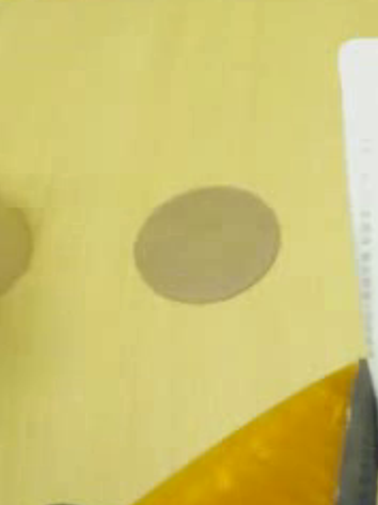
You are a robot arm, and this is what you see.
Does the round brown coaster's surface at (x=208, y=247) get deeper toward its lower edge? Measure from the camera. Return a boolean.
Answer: false
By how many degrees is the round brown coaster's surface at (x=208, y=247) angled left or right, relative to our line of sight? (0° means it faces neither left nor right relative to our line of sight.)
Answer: left by 20°
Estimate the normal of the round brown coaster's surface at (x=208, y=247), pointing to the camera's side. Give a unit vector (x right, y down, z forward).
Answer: x=-0.31, y=-0.56, z=-0.77
